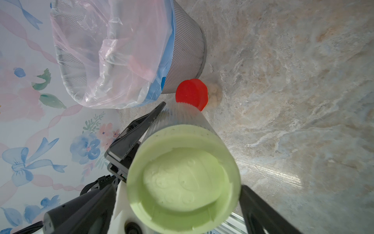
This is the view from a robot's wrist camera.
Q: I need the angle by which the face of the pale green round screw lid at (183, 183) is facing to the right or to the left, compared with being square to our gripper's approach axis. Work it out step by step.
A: Normal (right, down, forward): (0.07, 0.25, -0.96)
Fingers: (-0.05, -0.44, 0.89)
Result: right by 1°
